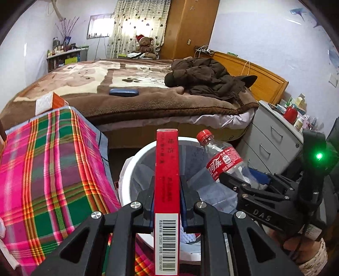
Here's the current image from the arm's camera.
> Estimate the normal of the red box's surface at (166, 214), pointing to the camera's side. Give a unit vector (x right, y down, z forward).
x=-0.02, y=-0.55, z=-0.84
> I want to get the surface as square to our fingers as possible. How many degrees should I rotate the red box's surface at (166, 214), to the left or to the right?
turn it to the right by 4°
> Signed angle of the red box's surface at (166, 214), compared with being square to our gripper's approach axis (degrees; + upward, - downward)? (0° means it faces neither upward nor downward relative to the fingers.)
45
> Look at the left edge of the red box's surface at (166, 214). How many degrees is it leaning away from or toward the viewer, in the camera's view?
away from the viewer by 2°
